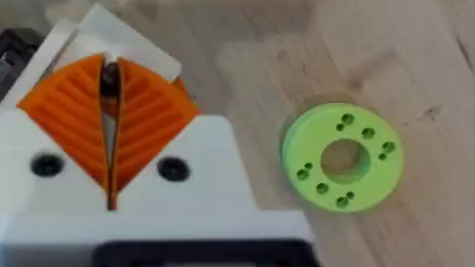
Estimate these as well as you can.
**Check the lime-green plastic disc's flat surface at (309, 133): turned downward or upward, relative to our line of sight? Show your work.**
Normal (right, down, forward): [0.15, 0.32, -0.93]
Result: downward

